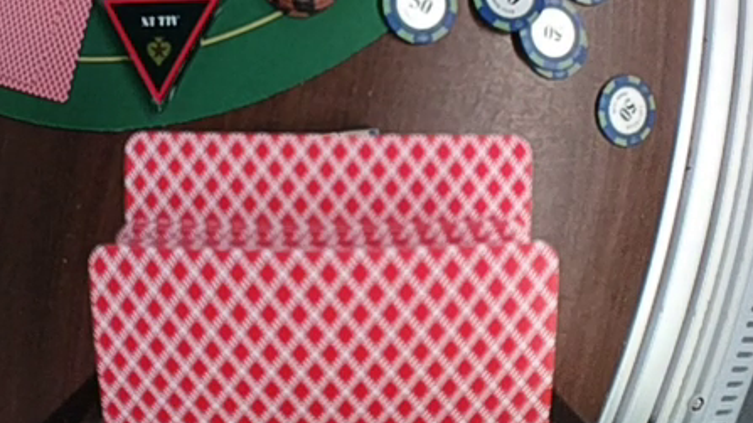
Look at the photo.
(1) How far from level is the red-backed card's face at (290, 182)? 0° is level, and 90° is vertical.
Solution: 10 degrees
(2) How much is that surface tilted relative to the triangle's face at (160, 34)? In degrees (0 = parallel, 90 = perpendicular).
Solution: 10 degrees
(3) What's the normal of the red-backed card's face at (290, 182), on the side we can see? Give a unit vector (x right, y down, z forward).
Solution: (0.06, 0.01, -1.00)
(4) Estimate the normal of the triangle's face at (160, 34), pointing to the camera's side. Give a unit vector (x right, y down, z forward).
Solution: (0.14, 0.17, -0.98)
